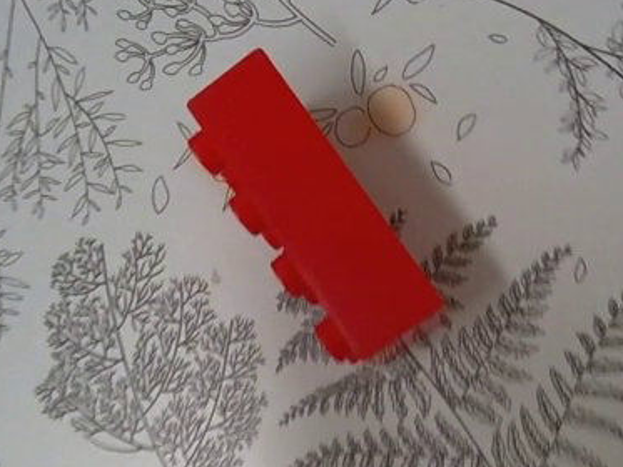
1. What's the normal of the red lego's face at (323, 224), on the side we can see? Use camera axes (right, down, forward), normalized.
(-0.32, -0.11, -0.94)
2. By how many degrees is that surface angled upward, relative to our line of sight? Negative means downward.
7
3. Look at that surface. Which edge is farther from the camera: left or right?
left
